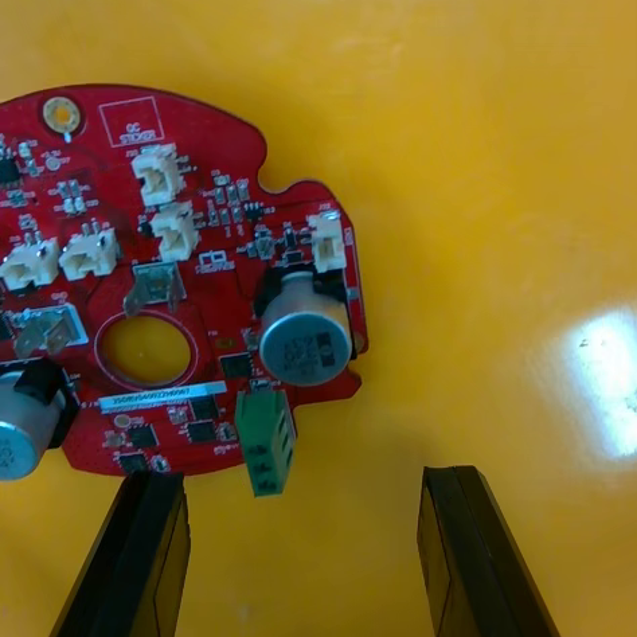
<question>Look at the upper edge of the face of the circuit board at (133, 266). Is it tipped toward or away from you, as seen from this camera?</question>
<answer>toward</answer>
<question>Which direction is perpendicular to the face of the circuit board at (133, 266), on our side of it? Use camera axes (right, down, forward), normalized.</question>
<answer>x=0.04, y=0.57, z=-0.82</answer>
